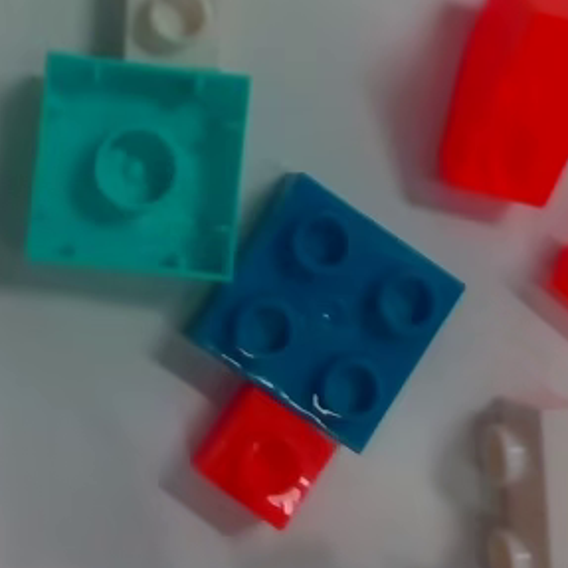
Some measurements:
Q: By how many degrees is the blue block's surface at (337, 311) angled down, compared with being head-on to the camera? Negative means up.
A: 4
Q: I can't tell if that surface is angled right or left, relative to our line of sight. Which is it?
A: Right
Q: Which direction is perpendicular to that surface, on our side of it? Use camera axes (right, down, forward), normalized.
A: [0.21, 0.04, -0.98]
